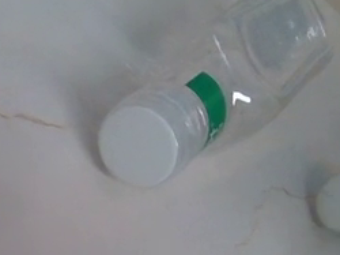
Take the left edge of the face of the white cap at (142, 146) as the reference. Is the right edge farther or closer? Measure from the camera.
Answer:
Closer
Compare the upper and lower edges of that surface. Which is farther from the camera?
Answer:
The lower edge
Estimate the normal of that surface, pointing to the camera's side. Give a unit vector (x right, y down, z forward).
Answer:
(-0.35, 0.36, -0.86)
